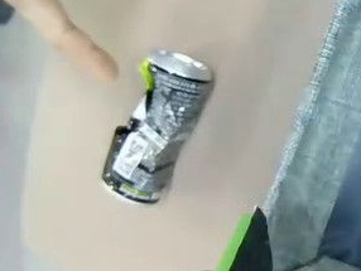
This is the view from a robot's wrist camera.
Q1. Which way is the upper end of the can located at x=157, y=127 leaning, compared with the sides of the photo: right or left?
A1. right

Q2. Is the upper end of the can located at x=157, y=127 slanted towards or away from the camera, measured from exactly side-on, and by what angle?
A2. towards the camera by 18°

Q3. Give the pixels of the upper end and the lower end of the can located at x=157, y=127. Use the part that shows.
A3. x=188, y=56 and x=129, y=200

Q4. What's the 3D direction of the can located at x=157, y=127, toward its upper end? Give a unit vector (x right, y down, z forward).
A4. [0.38, -0.88, -0.29]

